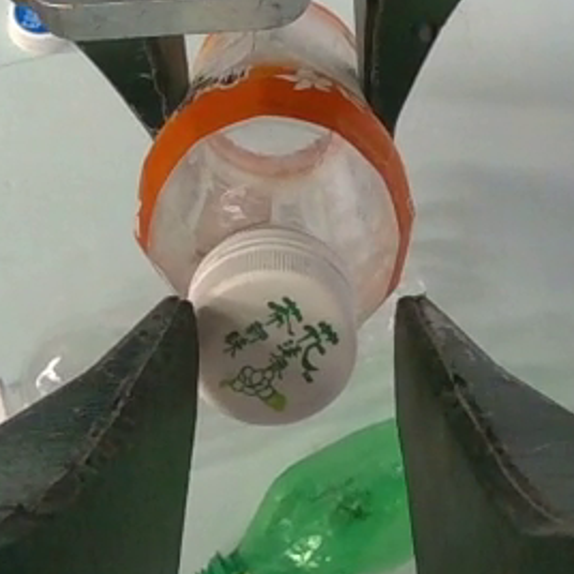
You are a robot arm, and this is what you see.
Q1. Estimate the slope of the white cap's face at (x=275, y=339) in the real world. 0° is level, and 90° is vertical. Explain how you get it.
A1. Normal (right, down, forward): (-0.06, 0.42, -0.90)
Up: (0.26, -0.28, -0.93)
Result: 45°

